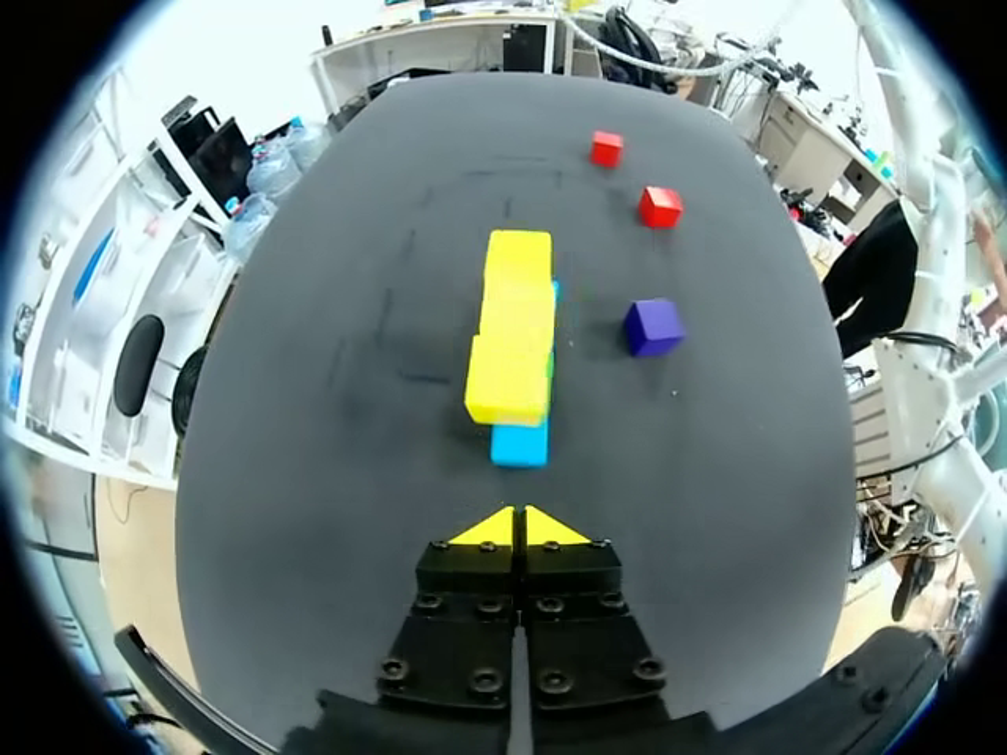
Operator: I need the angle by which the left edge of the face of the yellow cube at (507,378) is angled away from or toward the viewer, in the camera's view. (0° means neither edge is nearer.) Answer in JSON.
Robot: {"direction": "none", "degrees": 0}
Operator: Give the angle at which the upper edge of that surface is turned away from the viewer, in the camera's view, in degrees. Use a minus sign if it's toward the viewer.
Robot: 20
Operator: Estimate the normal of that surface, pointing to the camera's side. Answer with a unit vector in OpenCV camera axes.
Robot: (-0.01, -0.34, -0.94)
